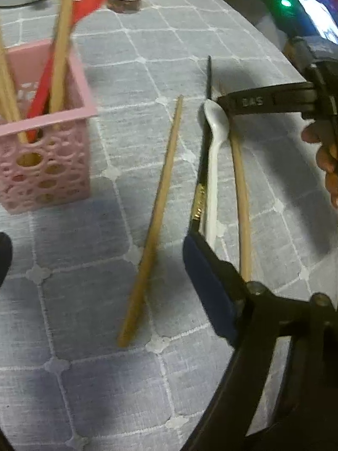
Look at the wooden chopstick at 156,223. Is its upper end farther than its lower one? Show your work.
Ends: upper 179,95; lower 121,347
Axis, lower to upper (right, down, forward): [0.18, -0.92, 0.36]
Result: Yes.

